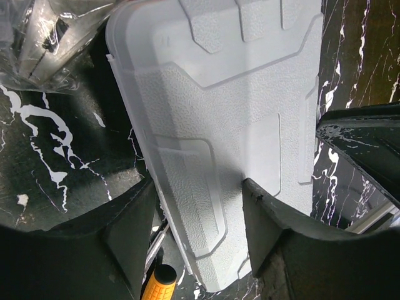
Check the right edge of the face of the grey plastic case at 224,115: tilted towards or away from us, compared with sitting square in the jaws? away
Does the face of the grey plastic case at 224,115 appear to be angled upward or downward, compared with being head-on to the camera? down
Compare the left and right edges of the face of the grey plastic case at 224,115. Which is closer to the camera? left
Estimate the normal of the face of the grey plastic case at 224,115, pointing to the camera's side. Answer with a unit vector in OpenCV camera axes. x=0.51, y=0.36, z=-0.78
